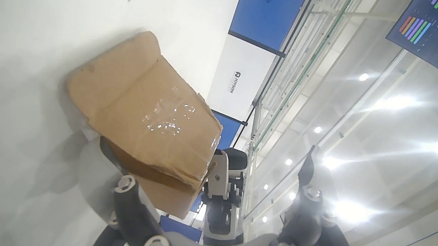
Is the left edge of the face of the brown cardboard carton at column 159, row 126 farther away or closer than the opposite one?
closer

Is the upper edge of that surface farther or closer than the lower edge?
farther

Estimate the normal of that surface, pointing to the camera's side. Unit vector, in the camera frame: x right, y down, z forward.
(0.69, -0.30, -0.66)

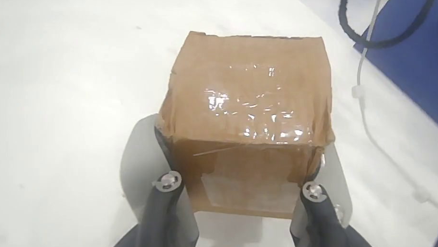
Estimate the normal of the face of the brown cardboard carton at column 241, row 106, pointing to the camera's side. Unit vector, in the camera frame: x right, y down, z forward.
(-0.10, -0.51, -0.86)

